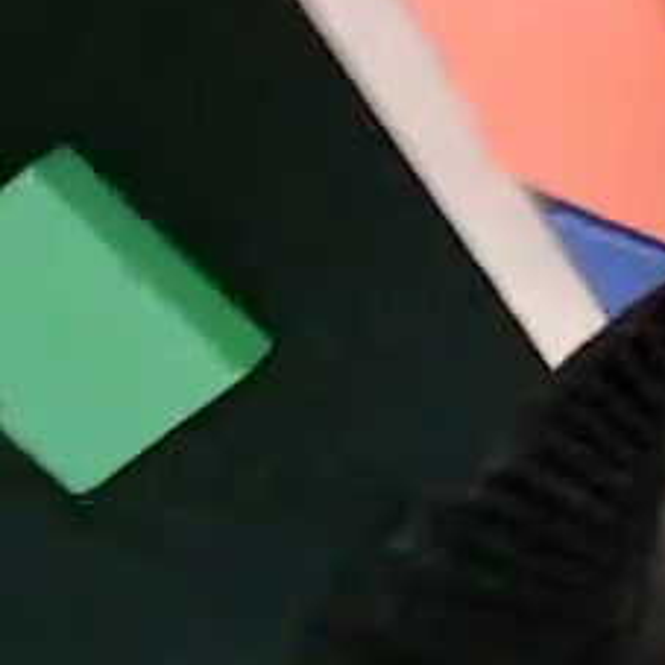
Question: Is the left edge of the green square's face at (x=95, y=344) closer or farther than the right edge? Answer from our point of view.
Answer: farther

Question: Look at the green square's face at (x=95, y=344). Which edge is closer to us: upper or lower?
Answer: upper

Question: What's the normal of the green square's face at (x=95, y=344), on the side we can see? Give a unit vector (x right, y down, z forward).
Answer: (-0.43, 0.55, -0.72)

